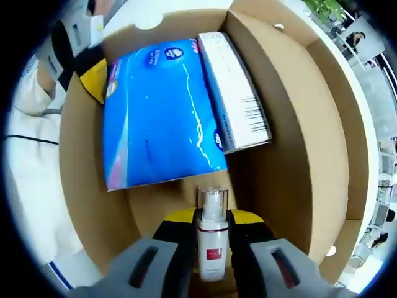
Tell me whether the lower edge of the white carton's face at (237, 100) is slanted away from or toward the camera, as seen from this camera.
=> Toward.
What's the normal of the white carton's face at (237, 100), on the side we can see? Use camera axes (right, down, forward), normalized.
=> [-0.06, -0.12, -0.99]
